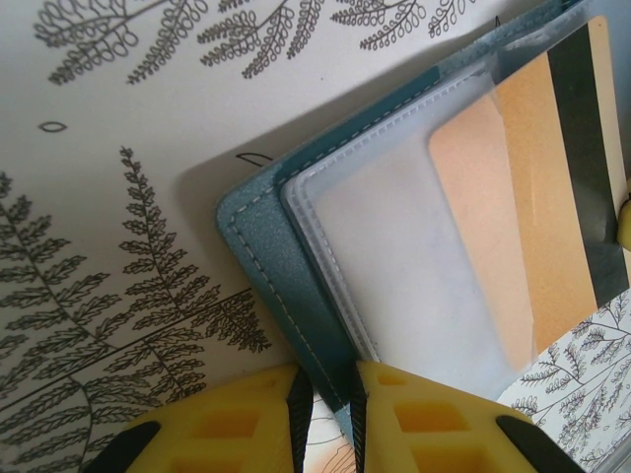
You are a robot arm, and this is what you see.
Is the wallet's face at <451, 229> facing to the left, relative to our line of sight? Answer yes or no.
No.
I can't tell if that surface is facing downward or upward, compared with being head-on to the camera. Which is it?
Downward.
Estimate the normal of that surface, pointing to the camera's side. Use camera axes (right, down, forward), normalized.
[0.38, 0.28, -0.88]
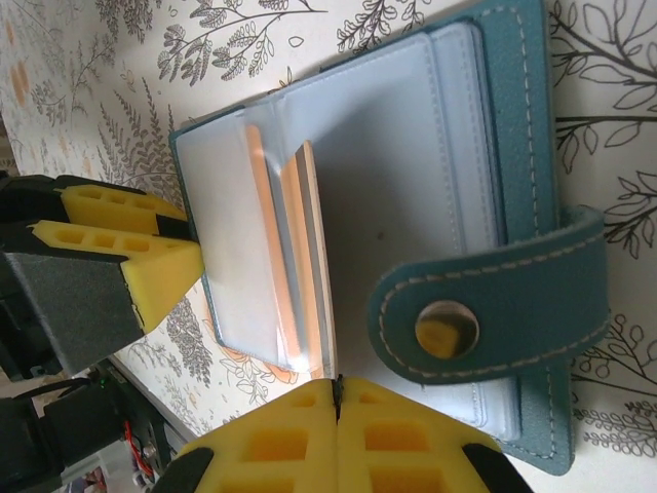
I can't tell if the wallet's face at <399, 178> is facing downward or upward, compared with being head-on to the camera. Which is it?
Downward.
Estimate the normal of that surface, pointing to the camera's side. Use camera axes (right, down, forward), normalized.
[-0.67, 0.27, -0.69]
